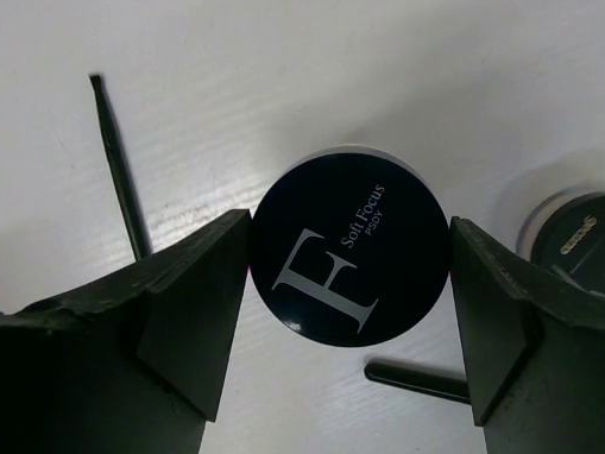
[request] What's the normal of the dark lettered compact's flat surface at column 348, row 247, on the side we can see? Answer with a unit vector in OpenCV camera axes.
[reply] x=-0.15, y=0.24, z=-0.96
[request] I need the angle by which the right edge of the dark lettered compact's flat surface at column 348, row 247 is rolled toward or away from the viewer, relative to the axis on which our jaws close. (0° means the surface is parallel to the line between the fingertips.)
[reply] 1° toward the viewer
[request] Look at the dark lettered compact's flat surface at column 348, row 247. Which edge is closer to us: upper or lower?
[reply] the upper edge
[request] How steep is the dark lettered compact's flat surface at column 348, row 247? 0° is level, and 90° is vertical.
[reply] 4°
